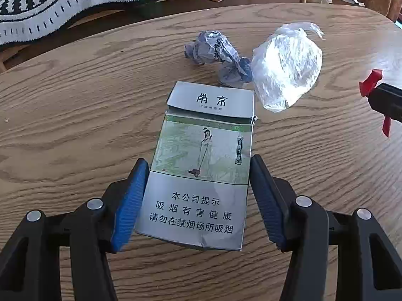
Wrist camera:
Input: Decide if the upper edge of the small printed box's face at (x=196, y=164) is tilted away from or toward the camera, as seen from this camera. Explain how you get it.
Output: Normal (right, down, forward): x=0.02, y=-0.38, z=-0.92
Result: Away.
